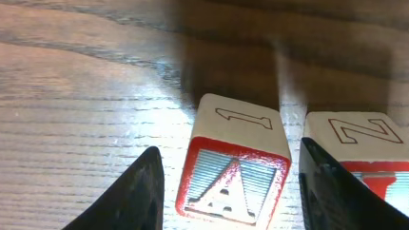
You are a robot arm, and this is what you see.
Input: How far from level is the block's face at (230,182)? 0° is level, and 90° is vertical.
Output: 2°.
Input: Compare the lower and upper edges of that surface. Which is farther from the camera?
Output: Lower.
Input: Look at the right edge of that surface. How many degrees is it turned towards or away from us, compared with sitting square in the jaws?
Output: Towards by 2°.
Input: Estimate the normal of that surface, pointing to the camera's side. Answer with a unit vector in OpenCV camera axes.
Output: [-0.09, 0.42, -0.90]
